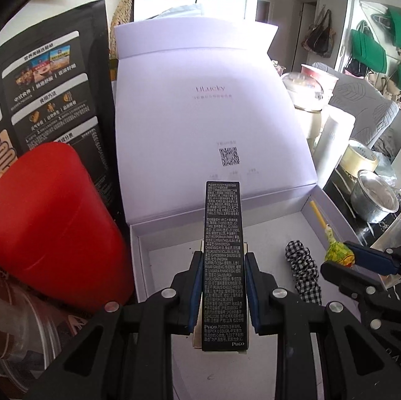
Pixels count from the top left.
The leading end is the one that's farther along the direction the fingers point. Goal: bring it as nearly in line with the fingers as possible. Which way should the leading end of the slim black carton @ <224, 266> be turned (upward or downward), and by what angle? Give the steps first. Ends: upper <223, 181>; lower <225, 351>
Axis, lower to upper (right, down, forward): [0.06, -0.83, 0.55]
Fingers: [0.10, -0.22, 0.97]
Result: turn it 44° downward
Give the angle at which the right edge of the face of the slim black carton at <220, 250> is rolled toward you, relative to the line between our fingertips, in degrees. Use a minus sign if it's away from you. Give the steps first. Normal (right, down, forward): [0.00, -0.56, -0.83]
Line between the fingertips: [0.99, 0.00, -0.10]
Result: -5
